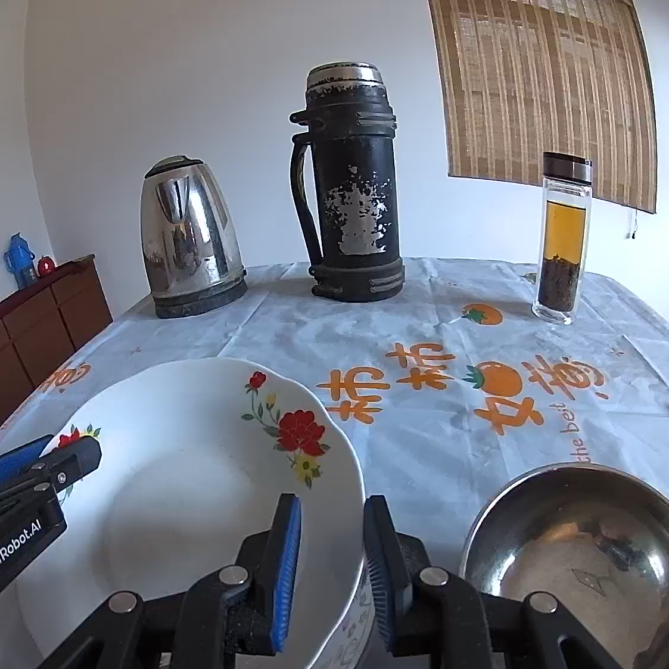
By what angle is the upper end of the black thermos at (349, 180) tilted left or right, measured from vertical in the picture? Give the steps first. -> Ends: upper (344, 61); lower (351, 303)
Result: Left by 2 degrees.
